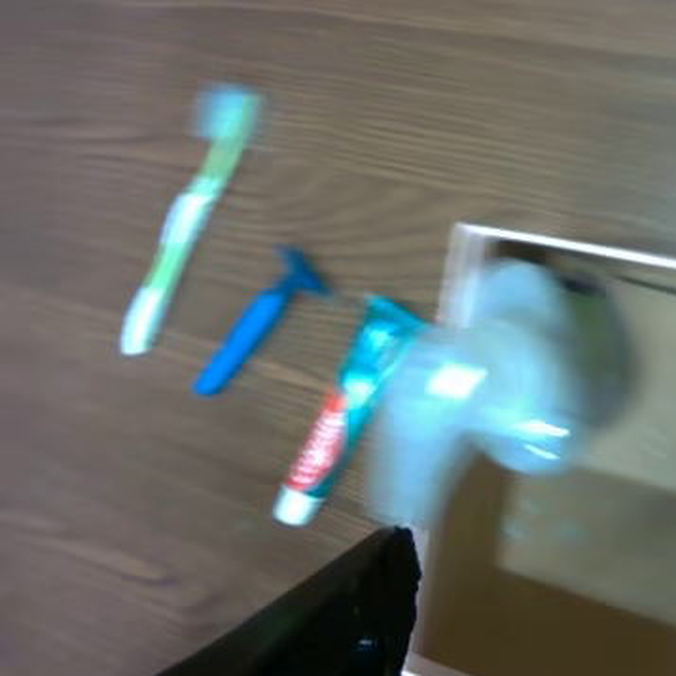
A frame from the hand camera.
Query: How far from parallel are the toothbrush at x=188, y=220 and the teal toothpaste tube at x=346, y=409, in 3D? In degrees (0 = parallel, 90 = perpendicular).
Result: 5 deg
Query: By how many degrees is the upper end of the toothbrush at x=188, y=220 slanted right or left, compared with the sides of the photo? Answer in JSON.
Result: {"direction": "right", "degrees": 25}
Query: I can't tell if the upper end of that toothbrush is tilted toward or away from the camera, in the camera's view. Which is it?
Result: toward
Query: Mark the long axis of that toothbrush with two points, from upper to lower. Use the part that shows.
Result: x=247, y=90 and x=126, y=354
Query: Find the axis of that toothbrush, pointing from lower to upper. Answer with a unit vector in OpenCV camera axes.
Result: x=0.41, y=-0.85, z=-0.33
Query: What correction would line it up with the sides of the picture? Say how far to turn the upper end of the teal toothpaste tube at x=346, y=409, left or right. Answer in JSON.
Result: {"turn": "left", "degrees": 27}
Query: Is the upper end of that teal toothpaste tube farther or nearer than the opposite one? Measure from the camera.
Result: nearer
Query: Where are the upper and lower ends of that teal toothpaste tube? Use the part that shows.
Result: x=400, y=305 and x=288, y=524
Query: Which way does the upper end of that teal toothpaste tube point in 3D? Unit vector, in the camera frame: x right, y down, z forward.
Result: x=0.41, y=-0.88, z=-0.25
